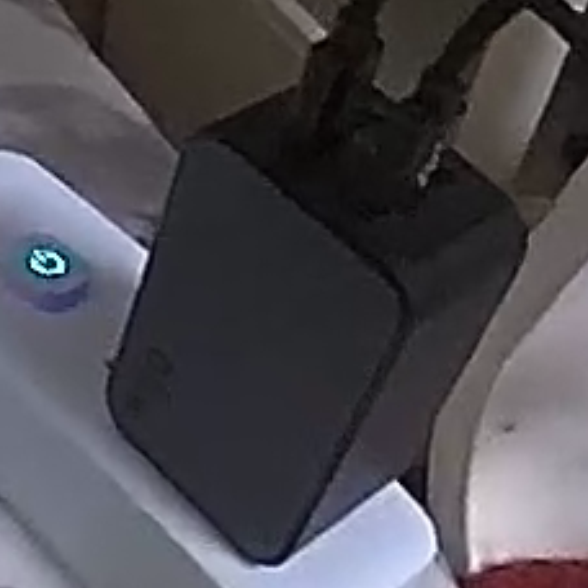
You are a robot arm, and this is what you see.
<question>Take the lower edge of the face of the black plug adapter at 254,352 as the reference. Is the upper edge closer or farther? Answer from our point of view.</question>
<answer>Closer.</answer>
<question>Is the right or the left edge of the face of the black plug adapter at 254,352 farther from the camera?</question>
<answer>The left edge.</answer>
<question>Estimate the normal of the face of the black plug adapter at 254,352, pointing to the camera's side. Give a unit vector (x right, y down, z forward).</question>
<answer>x=-0.58, y=0.38, z=-0.73</answer>
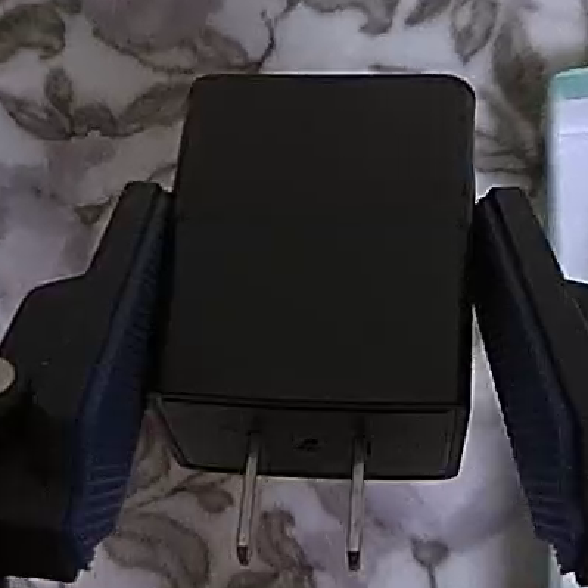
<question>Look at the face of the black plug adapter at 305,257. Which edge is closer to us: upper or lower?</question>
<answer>The lower edge.</answer>
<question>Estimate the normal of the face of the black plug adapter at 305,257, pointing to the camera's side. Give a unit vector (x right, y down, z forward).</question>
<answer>x=-0.07, y=-0.46, z=-0.89</answer>
